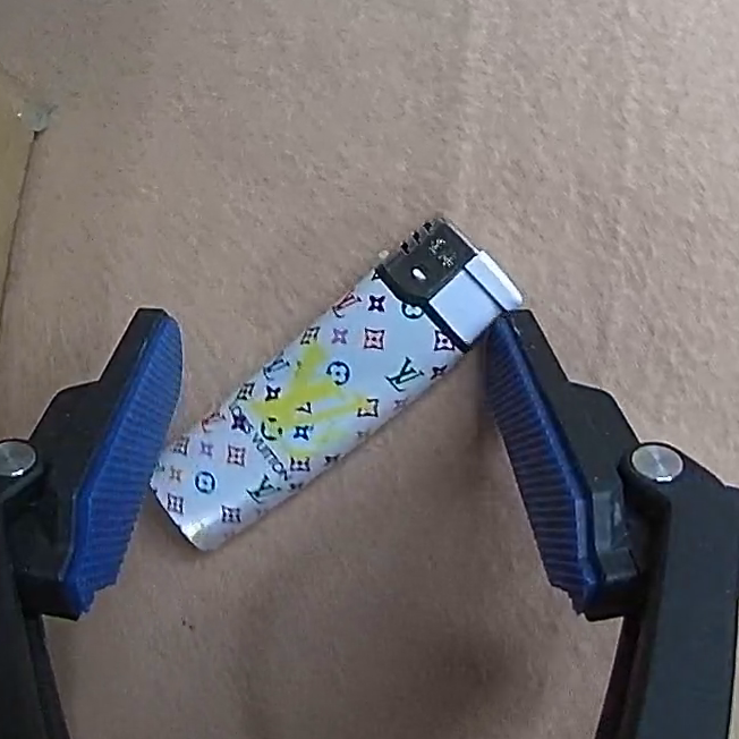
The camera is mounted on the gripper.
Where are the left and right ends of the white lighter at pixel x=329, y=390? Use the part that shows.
x=167, y=520 and x=484, y=251
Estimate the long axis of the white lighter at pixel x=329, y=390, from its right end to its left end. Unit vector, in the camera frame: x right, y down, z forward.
x=-0.74, y=0.65, z=0.18
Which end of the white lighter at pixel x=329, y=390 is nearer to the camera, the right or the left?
the right end
